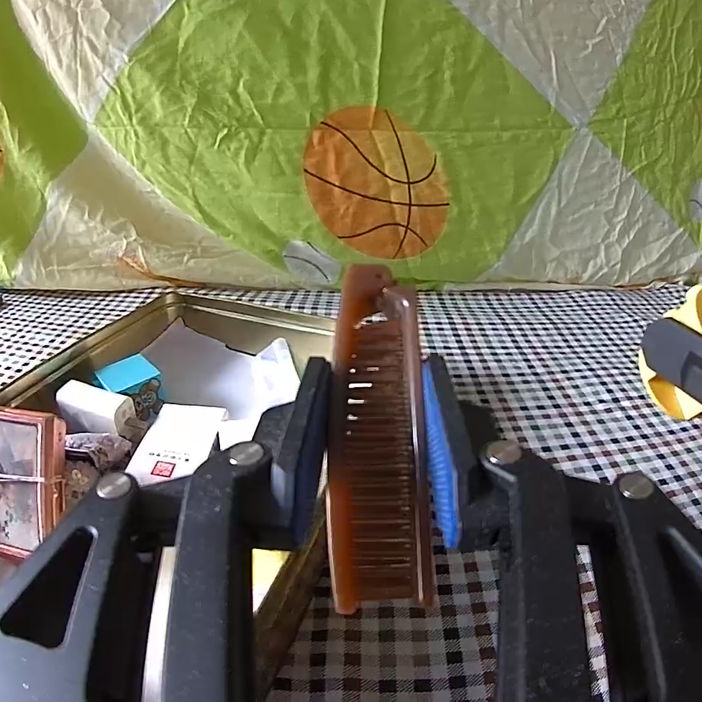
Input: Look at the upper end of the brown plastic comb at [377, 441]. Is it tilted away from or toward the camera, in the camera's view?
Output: away
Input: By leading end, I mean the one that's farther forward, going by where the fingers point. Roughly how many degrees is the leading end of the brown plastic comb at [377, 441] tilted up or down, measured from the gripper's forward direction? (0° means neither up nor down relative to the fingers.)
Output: 41° up
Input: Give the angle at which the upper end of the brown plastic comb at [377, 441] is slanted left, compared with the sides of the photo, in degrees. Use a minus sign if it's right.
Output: 1
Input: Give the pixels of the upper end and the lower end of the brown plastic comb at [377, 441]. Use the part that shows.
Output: [373, 265] and [382, 614]
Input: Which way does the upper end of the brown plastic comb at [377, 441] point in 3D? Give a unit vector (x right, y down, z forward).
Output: x=0.00, y=-0.93, z=0.37
